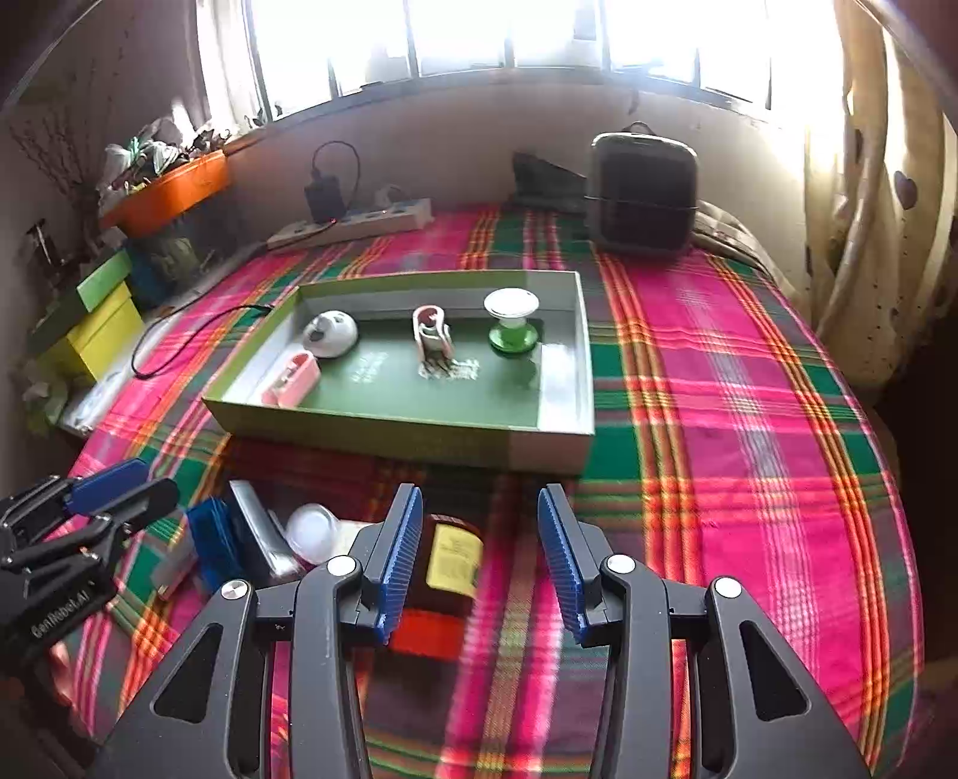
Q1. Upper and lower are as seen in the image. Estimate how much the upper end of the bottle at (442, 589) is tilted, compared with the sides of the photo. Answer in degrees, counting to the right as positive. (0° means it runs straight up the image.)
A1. 14

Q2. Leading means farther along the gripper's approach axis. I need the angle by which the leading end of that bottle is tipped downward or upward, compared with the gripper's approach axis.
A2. upward by 39 deg

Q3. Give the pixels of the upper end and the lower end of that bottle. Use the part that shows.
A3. (459, 518) and (424, 659)

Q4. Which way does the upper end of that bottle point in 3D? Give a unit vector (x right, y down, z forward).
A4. (0.20, -0.77, 0.61)

